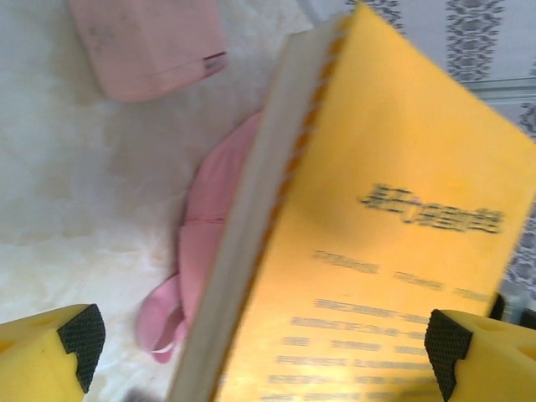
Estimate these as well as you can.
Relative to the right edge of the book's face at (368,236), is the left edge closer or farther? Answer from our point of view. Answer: closer
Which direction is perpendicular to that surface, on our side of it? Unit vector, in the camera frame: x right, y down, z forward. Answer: (0.43, 0.21, -0.88)
